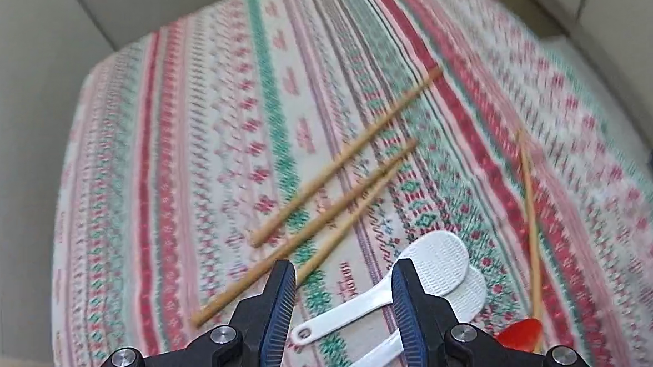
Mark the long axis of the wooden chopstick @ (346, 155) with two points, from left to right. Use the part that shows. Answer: (251, 245) and (441, 68)
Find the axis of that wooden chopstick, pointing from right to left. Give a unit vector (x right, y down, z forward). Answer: [-0.71, 0.67, -0.20]
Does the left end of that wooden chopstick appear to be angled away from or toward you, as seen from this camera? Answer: Toward.
